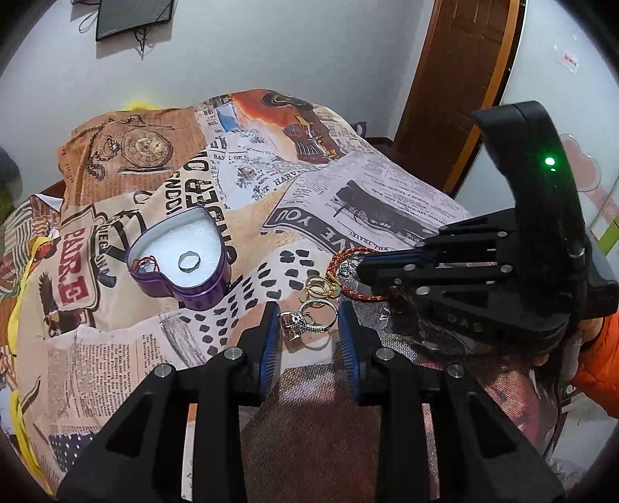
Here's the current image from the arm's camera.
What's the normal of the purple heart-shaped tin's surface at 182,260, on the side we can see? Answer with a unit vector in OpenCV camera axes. x=0.12, y=-0.64, z=-0.76
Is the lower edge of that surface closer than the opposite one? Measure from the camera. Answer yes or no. Yes
